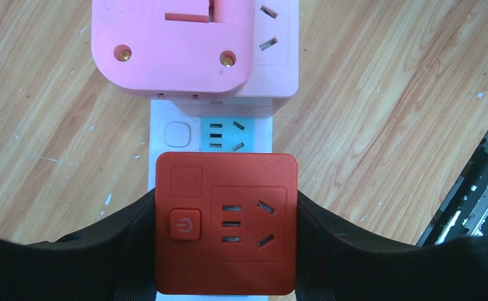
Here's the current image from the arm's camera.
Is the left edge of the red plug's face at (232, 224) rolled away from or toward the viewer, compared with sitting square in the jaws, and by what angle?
1° toward the viewer.
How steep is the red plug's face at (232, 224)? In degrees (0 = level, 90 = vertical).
1°.
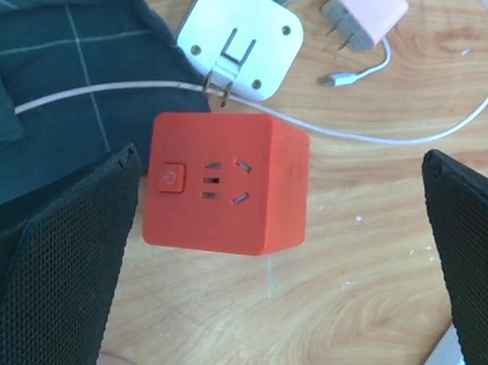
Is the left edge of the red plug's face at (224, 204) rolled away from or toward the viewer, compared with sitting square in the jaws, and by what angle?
18° away from the viewer.
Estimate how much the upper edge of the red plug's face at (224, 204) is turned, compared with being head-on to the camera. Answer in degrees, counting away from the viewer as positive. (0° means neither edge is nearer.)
-2
